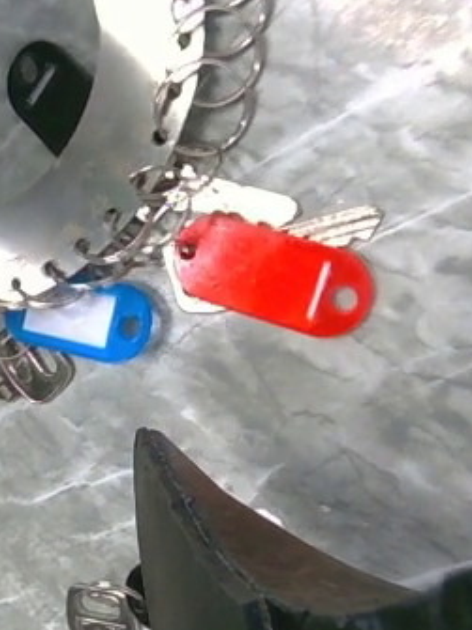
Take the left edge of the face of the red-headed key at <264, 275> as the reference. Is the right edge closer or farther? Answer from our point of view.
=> closer
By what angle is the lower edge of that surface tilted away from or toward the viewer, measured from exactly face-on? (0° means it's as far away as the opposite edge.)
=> 0 degrees
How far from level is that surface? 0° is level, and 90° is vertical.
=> 6 degrees
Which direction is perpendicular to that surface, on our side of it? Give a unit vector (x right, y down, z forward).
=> (-0.23, 0.05, -0.97)
